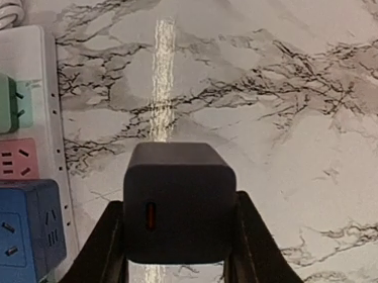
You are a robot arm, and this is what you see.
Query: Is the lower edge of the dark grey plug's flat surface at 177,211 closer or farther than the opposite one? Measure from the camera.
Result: Farther.
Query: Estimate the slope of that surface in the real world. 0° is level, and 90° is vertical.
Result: 7 deg.
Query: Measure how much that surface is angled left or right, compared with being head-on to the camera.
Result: 2 deg right.
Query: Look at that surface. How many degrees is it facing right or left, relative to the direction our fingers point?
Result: 0 deg.
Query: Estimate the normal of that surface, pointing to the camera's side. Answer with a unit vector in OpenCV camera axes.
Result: (0.07, 0.10, -0.99)
